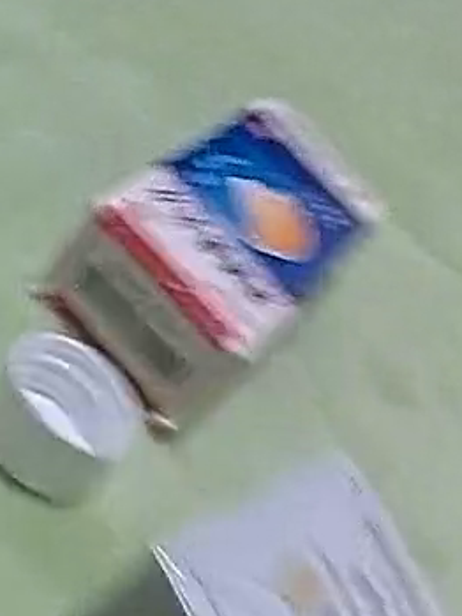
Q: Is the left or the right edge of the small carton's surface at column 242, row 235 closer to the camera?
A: The left edge.
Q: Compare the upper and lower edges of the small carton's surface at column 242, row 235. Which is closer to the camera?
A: The lower edge.
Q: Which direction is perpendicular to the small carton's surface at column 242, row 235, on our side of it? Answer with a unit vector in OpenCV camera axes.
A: x=0.55, y=-0.59, z=-0.59
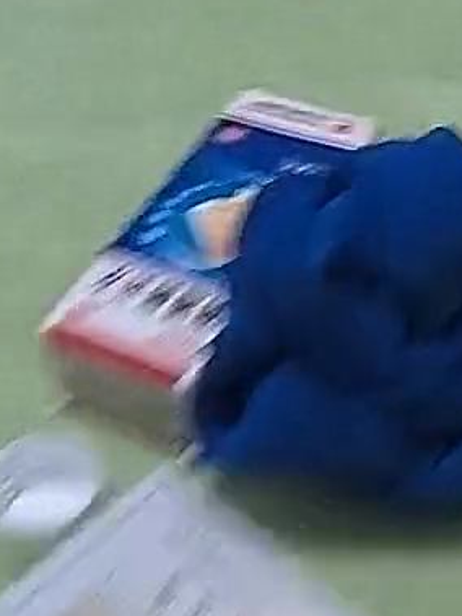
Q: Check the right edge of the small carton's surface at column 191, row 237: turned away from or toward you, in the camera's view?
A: Toward me.
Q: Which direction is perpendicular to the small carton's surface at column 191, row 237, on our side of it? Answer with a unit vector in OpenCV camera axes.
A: x=-0.18, y=-0.64, z=-0.74
